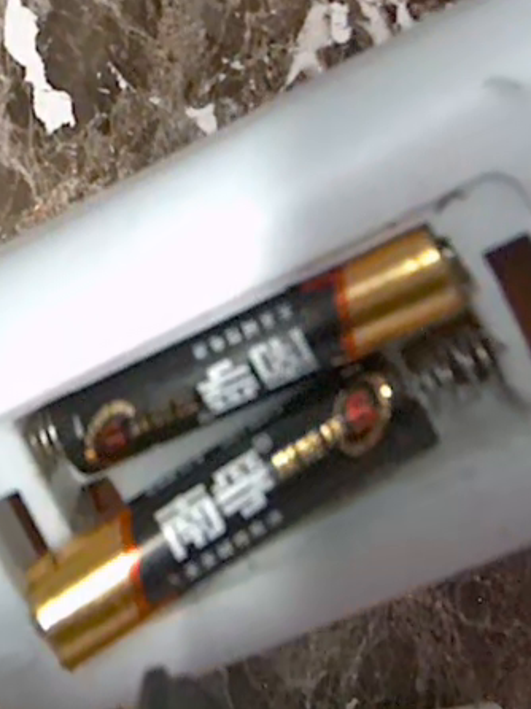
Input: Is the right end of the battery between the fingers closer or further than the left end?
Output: Closer.
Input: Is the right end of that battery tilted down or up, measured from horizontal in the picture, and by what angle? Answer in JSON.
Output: {"direction": "up", "degrees": 24}
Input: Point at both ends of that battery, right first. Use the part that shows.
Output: <456, 265> and <34, 457>
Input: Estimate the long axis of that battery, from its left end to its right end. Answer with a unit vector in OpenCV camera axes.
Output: [0.90, -0.40, -0.18]
